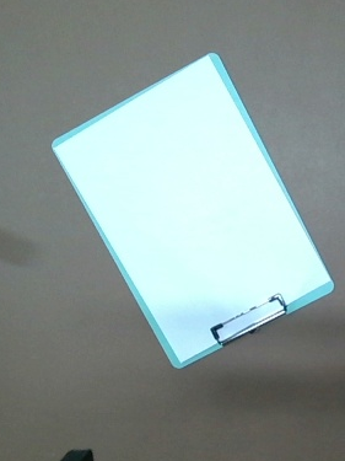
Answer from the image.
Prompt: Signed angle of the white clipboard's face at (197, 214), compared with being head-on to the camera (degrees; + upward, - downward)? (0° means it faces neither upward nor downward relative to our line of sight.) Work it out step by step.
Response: Normal (right, down, forward): (-0.22, 0.00, -0.98)
Result: 2

